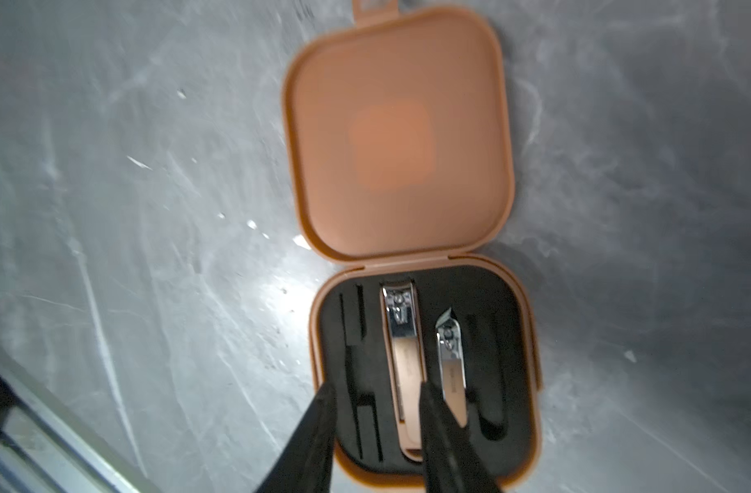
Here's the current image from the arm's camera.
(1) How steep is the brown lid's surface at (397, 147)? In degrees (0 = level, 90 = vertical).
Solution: 2°.
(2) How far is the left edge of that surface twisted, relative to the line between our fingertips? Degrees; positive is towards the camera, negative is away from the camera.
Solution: -9
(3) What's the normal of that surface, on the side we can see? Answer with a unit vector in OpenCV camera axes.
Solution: x=-0.12, y=0.04, z=-0.99
